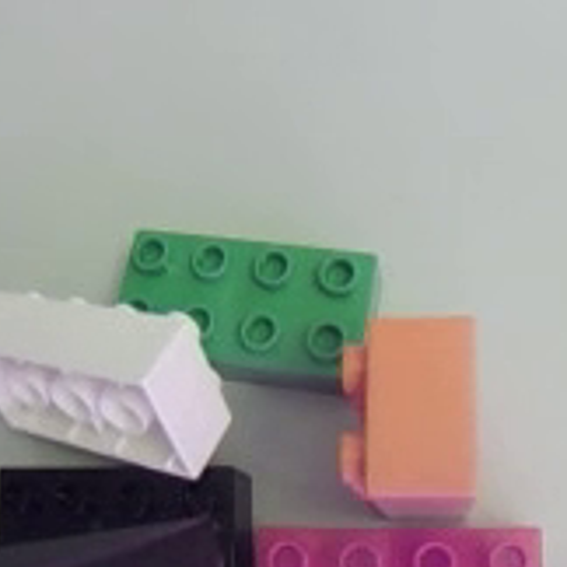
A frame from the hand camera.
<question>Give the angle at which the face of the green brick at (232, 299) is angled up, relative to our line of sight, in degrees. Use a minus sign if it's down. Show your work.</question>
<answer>Normal (right, down, forward): [-0.18, -0.34, -0.92]
Result: 19</answer>
